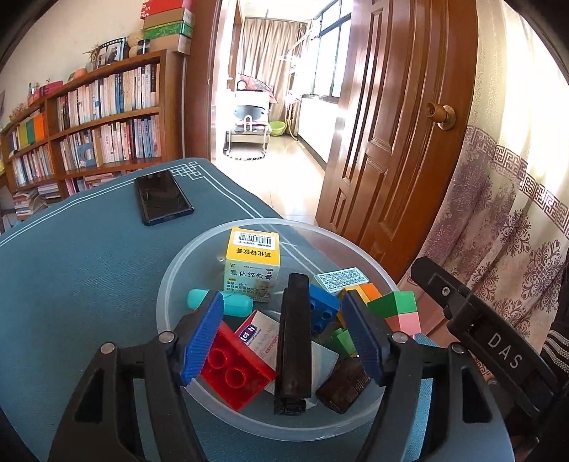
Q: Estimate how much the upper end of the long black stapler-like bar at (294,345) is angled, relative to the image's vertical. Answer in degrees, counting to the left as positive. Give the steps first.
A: Ends: upper (296,273); lower (291,415)
Result: -2
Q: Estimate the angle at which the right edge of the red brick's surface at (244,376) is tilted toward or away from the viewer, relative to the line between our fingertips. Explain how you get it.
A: Normal (right, down, forward): (-0.13, -0.53, -0.84)
Line between the fingertips: (1.00, 0.01, 0.03)
Result: 9 deg toward the viewer
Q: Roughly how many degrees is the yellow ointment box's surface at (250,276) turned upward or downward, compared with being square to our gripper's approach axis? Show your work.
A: Normal (right, down, forward): (0.05, 0.55, -0.83)
Fingers: (-0.03, -0.24, 0.97)
Result: 20 deg downward
